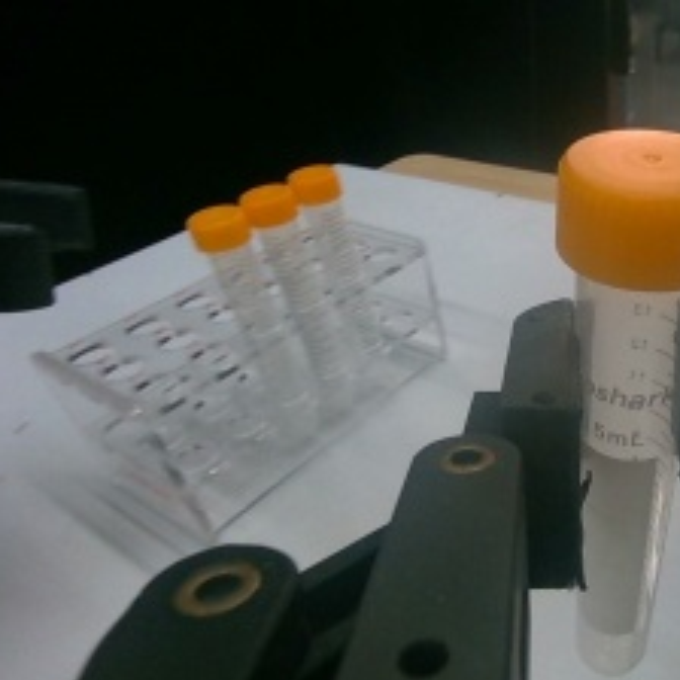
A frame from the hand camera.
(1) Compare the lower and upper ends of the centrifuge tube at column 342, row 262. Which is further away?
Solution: the lower end
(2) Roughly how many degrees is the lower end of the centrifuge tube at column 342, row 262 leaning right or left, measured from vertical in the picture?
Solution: 21 deg right
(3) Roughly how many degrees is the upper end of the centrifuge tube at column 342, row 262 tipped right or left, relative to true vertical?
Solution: 4 deg left
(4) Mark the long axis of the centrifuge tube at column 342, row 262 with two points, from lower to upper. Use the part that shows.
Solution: column 376, row 352 and column 306, row 167
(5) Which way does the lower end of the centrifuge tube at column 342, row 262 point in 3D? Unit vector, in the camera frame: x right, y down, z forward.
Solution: [0.31, 0.80, 0.52]
